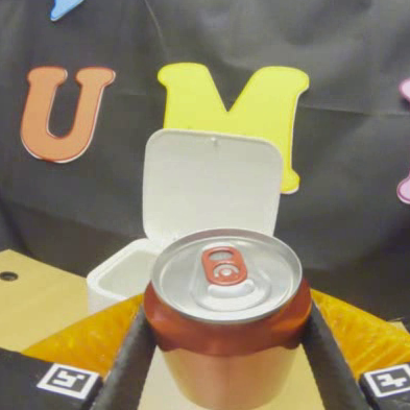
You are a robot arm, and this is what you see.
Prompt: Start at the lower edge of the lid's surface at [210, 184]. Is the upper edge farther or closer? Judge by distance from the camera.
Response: Closer.

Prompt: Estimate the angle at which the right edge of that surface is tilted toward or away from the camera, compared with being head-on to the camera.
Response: 11 degrees toward the camera.

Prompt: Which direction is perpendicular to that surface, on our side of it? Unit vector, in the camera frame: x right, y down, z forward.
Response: x=-0.20, y=0.30, z=-0.93

